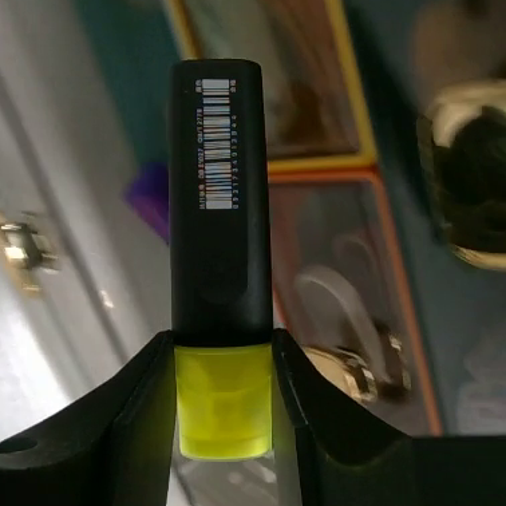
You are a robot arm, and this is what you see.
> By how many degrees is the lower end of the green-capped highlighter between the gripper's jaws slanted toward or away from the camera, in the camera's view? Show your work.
Ends: lower (x=223, y=459); upper (x=215, y=60)
Axis, upper to lower (right, down, forward): [0.03, 0.99, -0.12]
Result: 7 degrees toward
